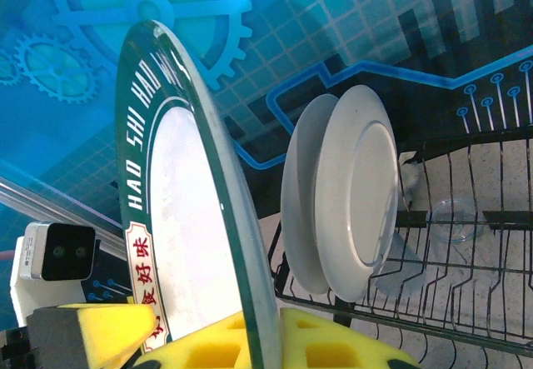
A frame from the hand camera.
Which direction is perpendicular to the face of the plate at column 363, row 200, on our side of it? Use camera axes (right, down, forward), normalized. [0.78, 0.03, -0.62]
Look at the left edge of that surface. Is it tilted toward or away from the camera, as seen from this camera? Toward the camera
